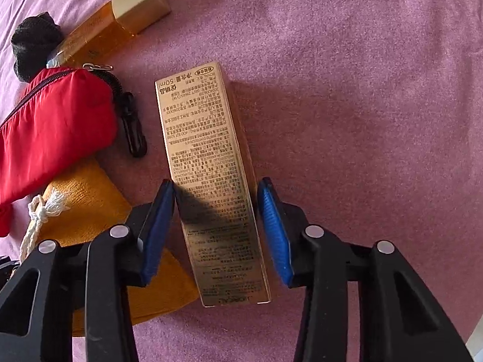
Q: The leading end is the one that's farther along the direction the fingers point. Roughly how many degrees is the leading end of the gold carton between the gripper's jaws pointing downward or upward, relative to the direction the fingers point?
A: 62 degrees up.
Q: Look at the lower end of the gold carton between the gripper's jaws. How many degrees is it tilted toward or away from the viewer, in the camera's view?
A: 2 degrees away.
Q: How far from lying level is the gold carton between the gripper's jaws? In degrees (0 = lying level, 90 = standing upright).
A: 2 degrees.
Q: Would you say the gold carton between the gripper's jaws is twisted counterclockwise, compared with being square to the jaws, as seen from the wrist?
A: Yes.
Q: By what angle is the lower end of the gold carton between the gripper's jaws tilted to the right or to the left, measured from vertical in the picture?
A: 11 degrees right.
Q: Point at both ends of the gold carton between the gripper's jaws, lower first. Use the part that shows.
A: (237, 309) and (192, 65)
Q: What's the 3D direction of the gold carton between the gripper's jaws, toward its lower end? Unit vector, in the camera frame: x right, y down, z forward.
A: [0.19, 0.98, 0.02]
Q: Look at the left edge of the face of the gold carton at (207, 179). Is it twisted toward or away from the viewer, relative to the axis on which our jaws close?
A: Away.
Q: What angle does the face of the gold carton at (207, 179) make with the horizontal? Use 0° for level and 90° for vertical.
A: 3 degrees.
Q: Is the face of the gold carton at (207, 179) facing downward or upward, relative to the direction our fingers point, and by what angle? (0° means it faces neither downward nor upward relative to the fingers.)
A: 25 degrees up.
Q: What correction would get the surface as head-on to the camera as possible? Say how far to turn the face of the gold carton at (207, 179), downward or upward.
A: Turn it 3 degrees up.
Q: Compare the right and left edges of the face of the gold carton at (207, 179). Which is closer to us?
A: Right.
